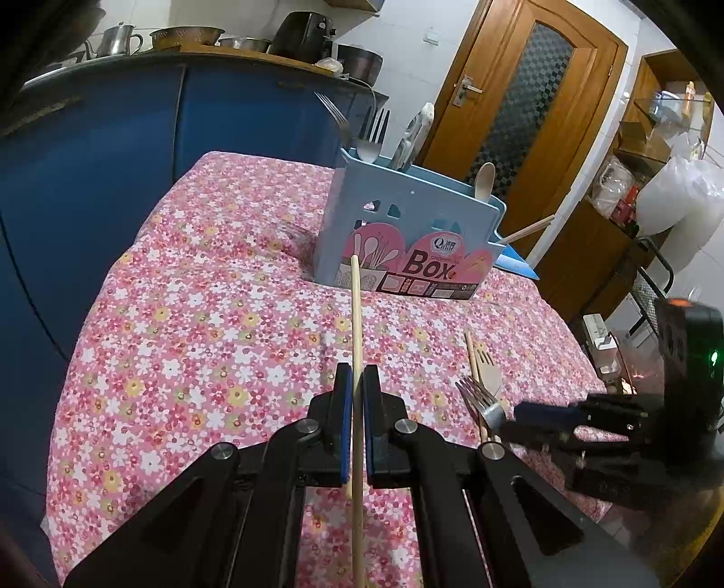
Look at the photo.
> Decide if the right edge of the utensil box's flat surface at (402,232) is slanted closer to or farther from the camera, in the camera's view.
farther
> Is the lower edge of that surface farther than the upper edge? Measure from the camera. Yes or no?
yes
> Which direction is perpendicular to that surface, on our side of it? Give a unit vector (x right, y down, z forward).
x=0.11, y=0.64, z=-0.76
